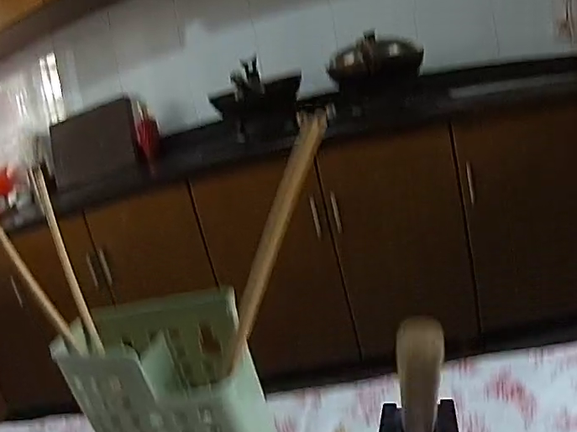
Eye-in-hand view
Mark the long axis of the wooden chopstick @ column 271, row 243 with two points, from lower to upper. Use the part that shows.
column 228, row 377 and column 321, row 111
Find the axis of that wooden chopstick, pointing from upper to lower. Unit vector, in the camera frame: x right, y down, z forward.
[-0.33, 0.92, 0.20]
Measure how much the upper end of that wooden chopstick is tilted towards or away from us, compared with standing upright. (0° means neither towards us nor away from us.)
3° towards.
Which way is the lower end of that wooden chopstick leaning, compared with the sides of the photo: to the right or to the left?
Left.
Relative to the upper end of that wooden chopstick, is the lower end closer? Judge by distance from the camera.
No.
